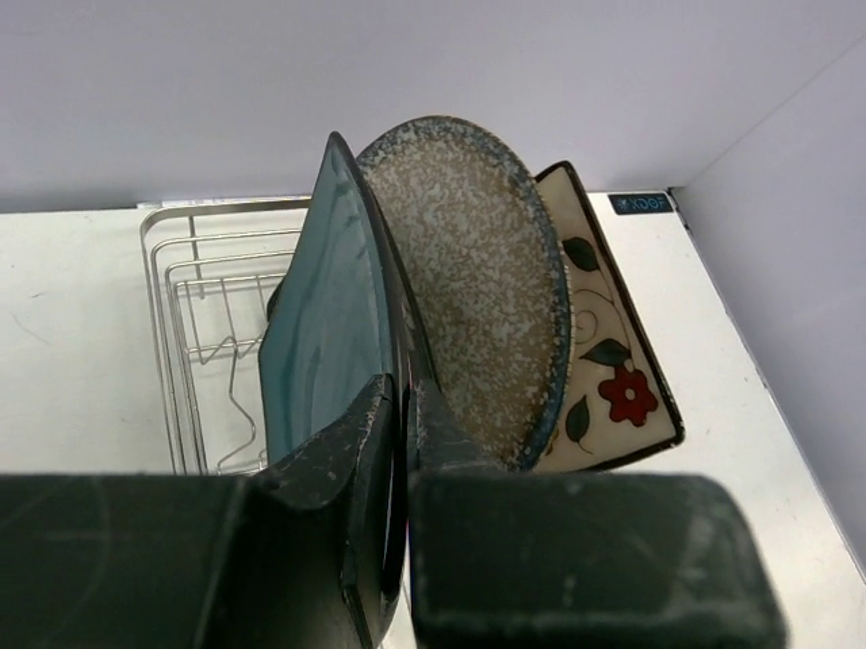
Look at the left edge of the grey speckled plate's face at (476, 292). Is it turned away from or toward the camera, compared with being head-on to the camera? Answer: away from the camera
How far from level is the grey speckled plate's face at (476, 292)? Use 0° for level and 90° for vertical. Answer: 73 degrees
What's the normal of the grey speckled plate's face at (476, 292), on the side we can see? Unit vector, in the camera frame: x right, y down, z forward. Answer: [-0.76, 0.02, -0.65]
